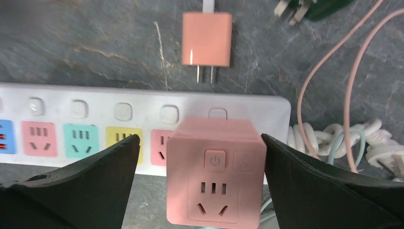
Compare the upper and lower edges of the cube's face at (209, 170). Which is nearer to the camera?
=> The upper edge.
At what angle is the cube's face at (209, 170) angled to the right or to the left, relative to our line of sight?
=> 2° to the left.
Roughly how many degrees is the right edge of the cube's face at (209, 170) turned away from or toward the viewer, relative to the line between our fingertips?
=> 3° toward the viewer.
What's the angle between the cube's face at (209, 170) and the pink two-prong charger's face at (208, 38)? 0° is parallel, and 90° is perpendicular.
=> 2°.
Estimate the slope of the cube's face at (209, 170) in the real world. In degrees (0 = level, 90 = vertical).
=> 2°.
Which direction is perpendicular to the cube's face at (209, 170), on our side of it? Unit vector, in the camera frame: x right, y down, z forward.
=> [-0.06, 0.14, -0.99]
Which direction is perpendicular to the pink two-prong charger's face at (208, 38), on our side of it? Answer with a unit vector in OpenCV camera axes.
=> [-0.07, 0.18, -0.98]
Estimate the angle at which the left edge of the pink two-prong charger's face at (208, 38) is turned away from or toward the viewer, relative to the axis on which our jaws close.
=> 4° away from the viewer.
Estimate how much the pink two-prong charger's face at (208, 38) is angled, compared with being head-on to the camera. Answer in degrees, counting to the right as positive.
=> -3
